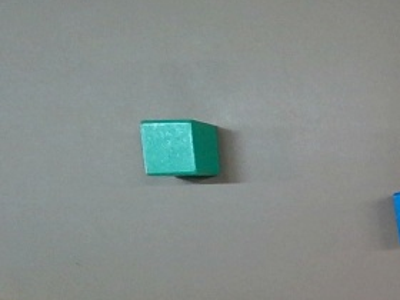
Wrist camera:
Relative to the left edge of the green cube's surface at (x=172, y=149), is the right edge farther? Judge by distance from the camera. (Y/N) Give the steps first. Normal (right, down, forward): x=-0.42, y=-0.05, z=-0.91
Result: N
